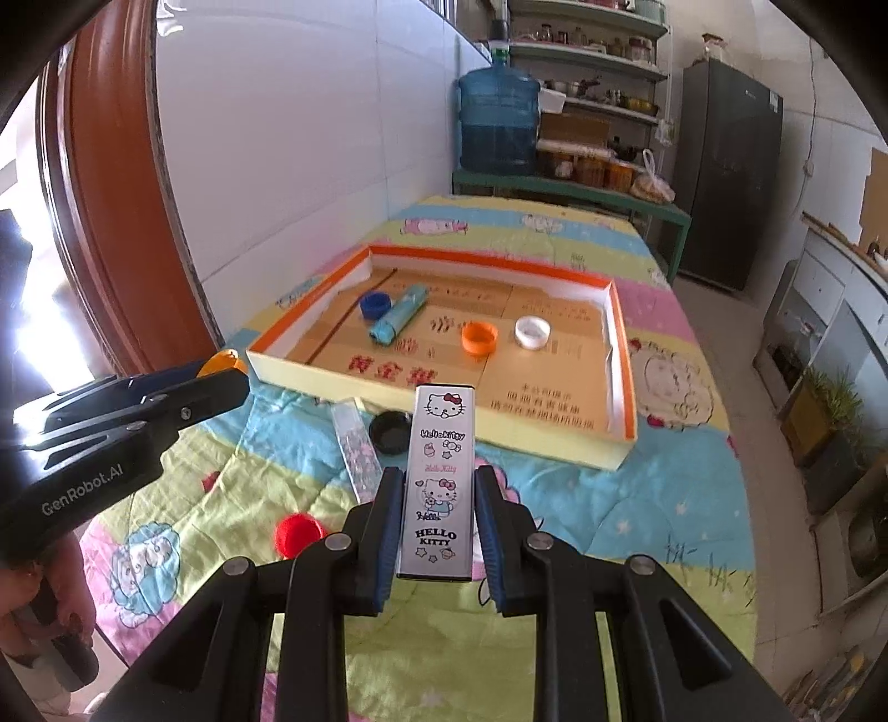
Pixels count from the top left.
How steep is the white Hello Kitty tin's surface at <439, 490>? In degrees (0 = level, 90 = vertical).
10 degrees.
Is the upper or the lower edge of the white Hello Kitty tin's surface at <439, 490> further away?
The upper edge.
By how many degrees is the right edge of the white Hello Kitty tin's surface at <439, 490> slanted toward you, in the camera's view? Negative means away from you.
-2
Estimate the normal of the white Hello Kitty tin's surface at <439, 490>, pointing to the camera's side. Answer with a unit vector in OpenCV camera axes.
[0.04, -0.64, -0.77]
